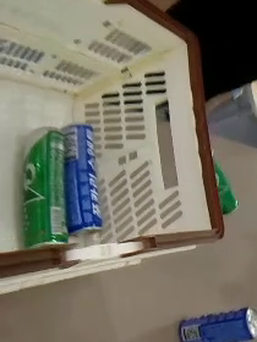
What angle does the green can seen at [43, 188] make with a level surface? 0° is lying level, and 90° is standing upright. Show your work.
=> Ends: upper [46, 130]; lower [44, 246]
Axis, lower to upper (right, down, forward): (-0.04, -0.94, 0.35)
Up: (0.78, -0.25, -0.58)
Result: 0 deg
